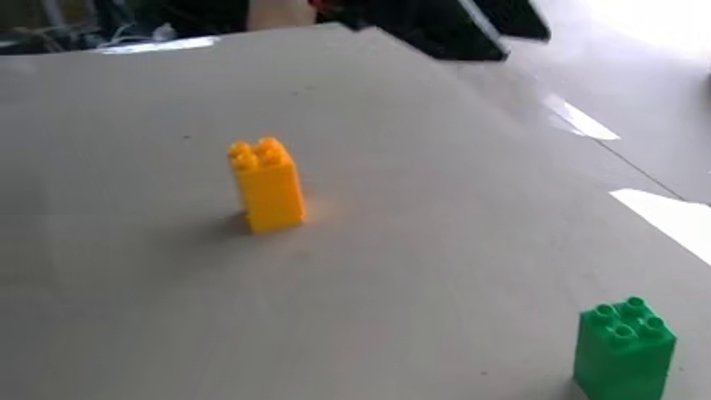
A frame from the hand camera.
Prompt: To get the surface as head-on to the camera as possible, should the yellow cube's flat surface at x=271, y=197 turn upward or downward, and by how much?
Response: turn it up by 20°

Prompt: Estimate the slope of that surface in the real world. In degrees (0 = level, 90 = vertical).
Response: 85°

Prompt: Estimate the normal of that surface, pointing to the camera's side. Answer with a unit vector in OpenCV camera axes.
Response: (0.22, 0.35, -0.91)

